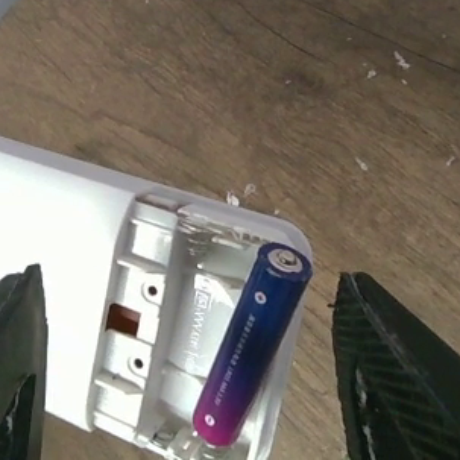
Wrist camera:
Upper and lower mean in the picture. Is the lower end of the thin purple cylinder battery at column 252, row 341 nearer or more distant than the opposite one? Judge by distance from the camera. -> more distant
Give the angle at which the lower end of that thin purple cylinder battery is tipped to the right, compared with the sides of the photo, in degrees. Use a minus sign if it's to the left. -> -24
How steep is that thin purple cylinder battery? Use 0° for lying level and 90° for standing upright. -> 22 degrees
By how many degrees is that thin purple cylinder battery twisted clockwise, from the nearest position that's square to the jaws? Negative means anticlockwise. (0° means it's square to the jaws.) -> 21
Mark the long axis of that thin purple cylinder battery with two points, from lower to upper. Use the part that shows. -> column 207, row 442 and column 293, row 248
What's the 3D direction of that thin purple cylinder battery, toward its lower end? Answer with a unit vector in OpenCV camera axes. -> [-0.36, 0.85, 0.37]
